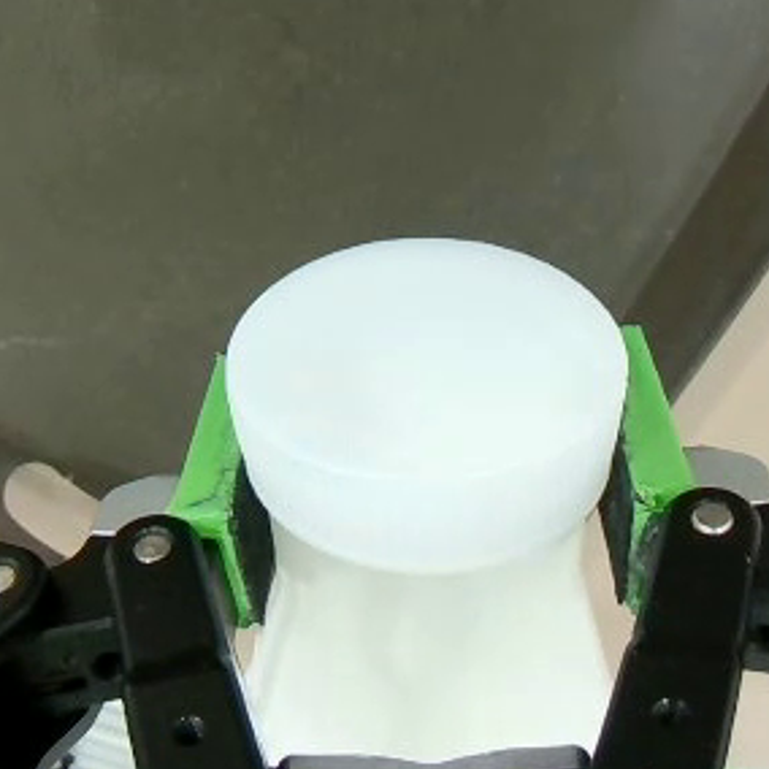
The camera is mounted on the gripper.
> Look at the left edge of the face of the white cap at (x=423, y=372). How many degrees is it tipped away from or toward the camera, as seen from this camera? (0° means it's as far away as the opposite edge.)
Toward by 2°.
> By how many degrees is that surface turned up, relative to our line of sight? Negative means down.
48
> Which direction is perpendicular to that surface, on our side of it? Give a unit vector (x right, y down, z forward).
(-0.01, -0.74, -0.68)
